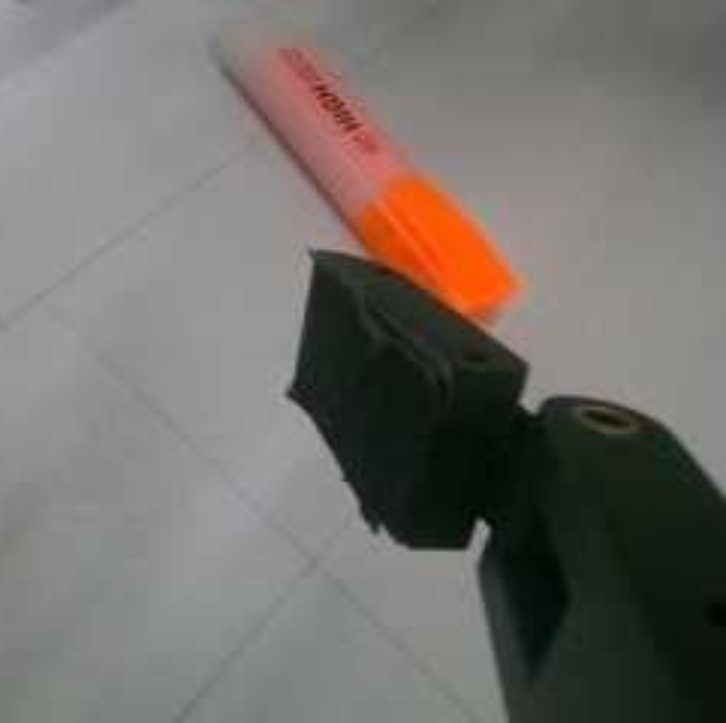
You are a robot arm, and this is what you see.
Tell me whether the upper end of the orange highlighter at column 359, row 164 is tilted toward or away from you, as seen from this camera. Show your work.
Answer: Ends: upper column 235, row 20; lower column 484, row 312
Axis, lower to upper (right, down, forward): [-0.55, -0.81, 0.19]
Result: Away from me
